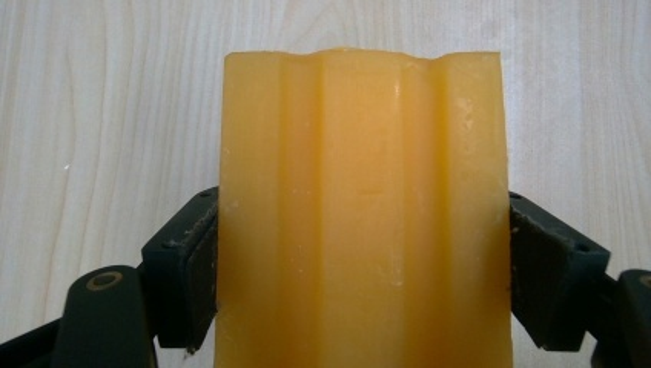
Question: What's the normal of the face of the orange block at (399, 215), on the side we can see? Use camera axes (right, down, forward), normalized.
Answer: x=0.07, y=-0.04, z=-1.00

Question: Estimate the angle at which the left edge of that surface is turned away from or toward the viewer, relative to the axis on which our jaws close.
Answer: 4° toward

